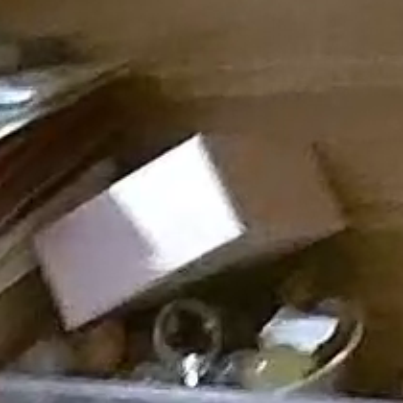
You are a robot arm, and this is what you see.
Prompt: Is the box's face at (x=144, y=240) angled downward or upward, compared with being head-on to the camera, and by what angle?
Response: 7° downward.

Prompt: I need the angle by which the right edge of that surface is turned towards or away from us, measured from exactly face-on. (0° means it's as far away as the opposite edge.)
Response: 34° towards us.

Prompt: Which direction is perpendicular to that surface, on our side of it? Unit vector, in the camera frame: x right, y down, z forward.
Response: x=-0.52, y=0.07, z=-0.85

